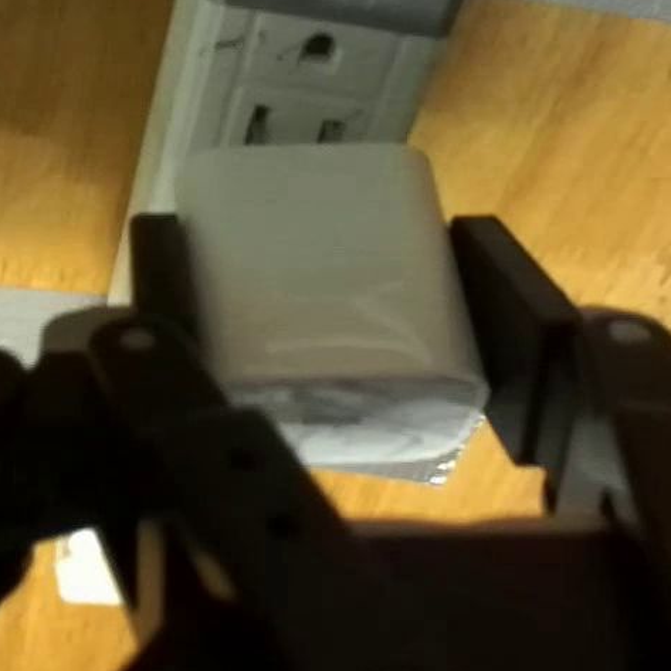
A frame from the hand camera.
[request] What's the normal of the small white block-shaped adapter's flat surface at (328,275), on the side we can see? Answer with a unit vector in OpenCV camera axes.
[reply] (0.09, -0.54, -0.84)
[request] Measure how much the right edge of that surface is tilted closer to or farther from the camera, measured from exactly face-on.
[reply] 6 degrees farther.
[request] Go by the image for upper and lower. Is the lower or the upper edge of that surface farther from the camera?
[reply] Upper.
